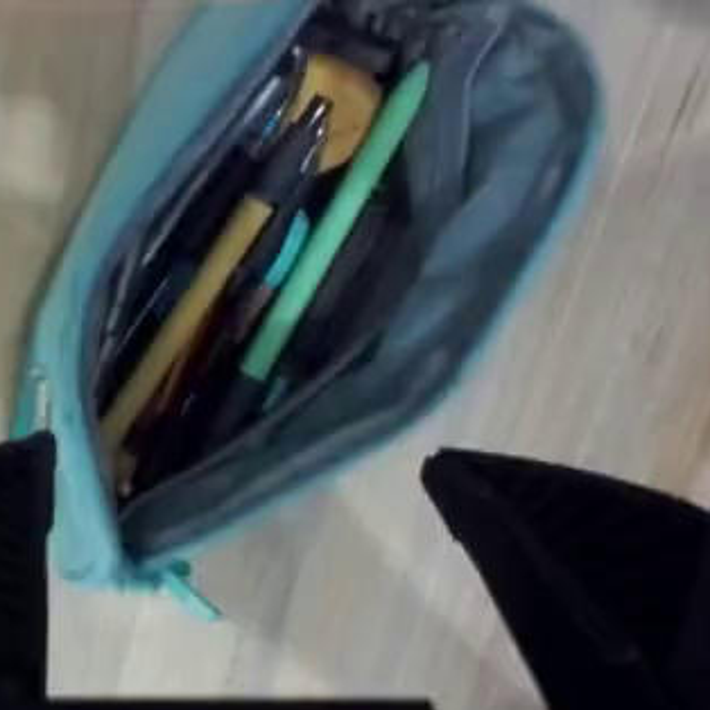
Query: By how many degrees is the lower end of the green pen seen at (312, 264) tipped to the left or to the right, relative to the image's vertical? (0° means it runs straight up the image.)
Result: 29° left
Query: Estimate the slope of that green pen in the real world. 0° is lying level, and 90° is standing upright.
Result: 2°
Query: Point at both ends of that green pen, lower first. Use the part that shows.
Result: (215, 439) and (424, 62)
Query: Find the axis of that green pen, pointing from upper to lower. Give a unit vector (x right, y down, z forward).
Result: x=-0.48, y=0.88, z=0.01
